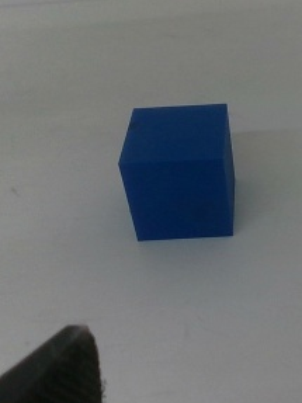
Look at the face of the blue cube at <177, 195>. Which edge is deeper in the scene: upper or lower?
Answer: lower
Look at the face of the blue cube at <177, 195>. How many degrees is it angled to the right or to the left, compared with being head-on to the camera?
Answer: 4° left
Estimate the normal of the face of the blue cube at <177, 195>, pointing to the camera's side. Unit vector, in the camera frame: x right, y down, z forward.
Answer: [-0.08, 0.66, -0.74]
